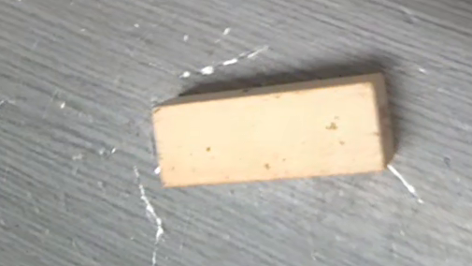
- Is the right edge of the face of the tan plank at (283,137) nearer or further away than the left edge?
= Nearer
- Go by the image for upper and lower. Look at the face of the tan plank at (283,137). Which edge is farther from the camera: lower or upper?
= The lower edge
